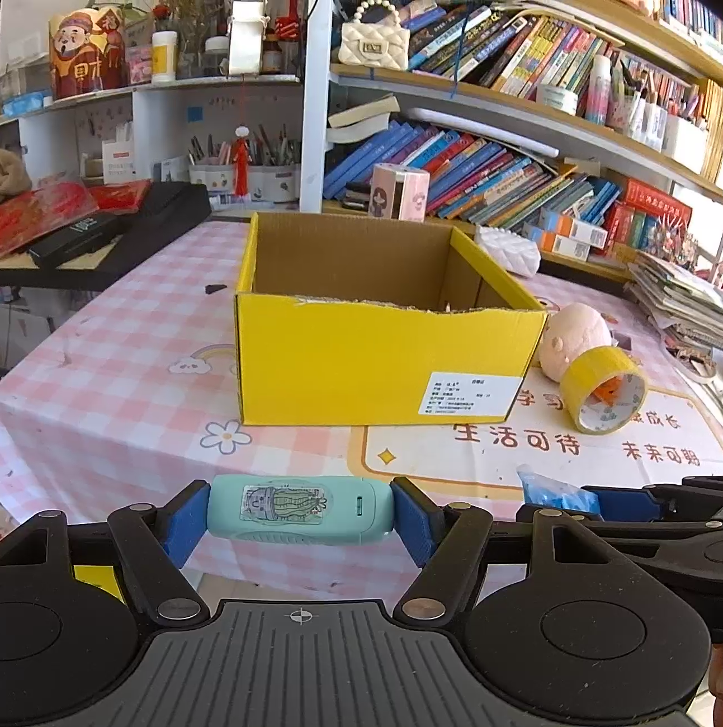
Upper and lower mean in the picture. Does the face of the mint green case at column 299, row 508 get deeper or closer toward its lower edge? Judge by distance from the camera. Closer.
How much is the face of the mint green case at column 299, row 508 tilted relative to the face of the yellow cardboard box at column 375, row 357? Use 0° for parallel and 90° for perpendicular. 74°.
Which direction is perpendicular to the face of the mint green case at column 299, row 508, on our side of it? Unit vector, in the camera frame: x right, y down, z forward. (0.06, -0.61, -0.79)
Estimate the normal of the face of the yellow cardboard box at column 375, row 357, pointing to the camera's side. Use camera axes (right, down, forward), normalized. (0.18, 0.59, -0.79)
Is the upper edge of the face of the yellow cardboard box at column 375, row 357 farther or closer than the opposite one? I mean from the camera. Closer.
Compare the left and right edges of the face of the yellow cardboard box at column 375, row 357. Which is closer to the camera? Left.
